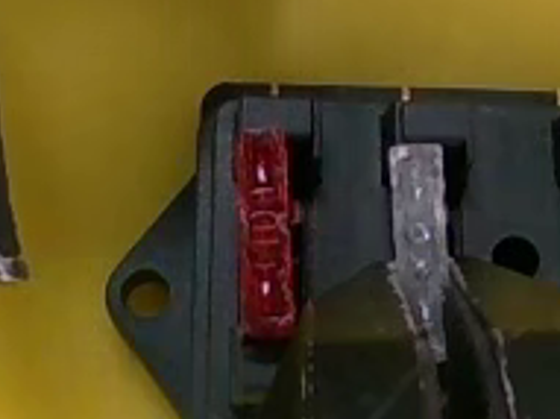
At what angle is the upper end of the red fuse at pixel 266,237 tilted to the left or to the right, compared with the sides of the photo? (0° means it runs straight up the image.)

3 degrees to the left

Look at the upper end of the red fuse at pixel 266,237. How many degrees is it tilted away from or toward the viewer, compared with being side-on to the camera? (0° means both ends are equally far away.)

14 degrees away from the viewer

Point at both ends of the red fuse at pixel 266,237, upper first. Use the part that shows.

260,132 and 271,341

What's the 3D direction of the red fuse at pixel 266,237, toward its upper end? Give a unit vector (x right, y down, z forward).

[-0.05, -0.96, 0.26]

